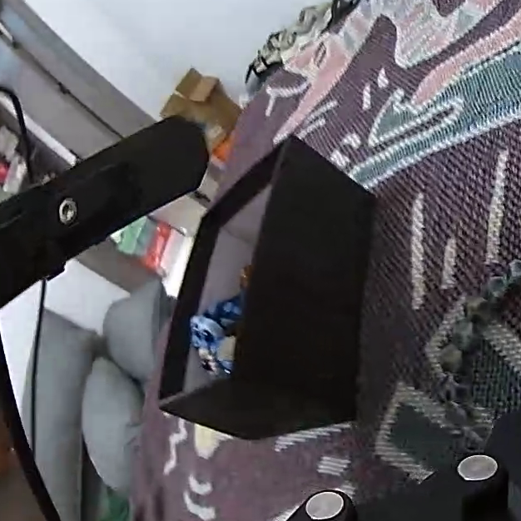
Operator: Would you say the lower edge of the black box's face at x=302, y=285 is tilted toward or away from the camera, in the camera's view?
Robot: Toward
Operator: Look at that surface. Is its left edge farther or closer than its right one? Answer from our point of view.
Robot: Closer
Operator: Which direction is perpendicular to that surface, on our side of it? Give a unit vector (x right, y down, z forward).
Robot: x=0.53, y=-0.30, z=-0.79
